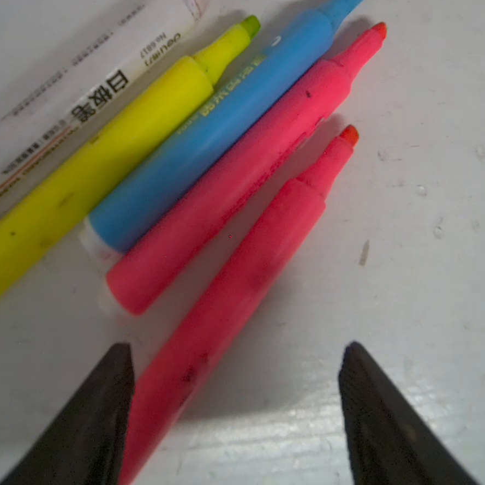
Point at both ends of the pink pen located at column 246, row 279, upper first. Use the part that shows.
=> column 355, row 128 and column 108, row 470
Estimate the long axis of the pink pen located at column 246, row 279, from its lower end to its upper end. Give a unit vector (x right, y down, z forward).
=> (0.63, -0.78, 0.01)
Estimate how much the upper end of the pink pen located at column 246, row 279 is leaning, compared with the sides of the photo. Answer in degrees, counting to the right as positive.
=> 36
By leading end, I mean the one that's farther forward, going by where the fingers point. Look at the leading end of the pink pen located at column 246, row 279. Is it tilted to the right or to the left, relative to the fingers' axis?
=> to the right
